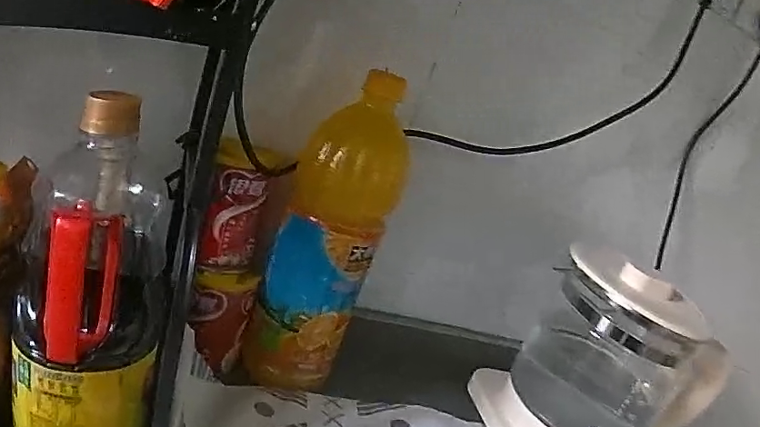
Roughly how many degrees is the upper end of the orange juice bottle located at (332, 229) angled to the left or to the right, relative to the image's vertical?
20 degrees right
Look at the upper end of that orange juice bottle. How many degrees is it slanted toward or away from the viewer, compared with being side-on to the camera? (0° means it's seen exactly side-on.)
17 degrees toward
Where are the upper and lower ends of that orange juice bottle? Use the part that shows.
(390, 73) and (276, 389)
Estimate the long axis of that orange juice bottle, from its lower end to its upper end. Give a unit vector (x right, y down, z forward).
x=0.35, y=-0.91, z=-0.23
